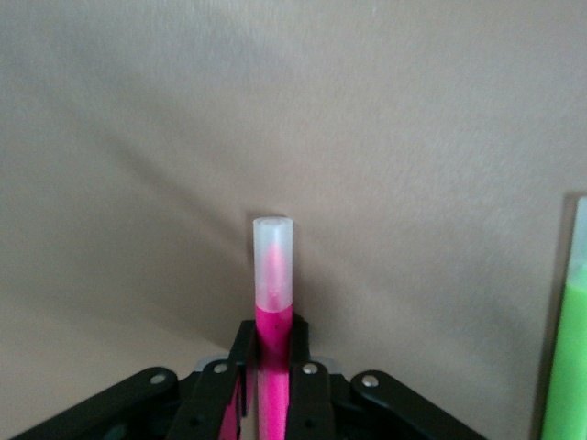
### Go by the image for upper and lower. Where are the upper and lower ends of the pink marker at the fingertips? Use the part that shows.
272,217 and 275,439

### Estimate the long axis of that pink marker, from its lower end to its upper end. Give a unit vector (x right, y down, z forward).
[0.00, -0.98, -0.19]

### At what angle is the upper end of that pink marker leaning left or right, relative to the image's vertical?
1° left

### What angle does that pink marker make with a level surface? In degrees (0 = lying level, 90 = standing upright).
3°

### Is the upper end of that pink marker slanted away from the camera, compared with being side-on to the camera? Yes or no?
no

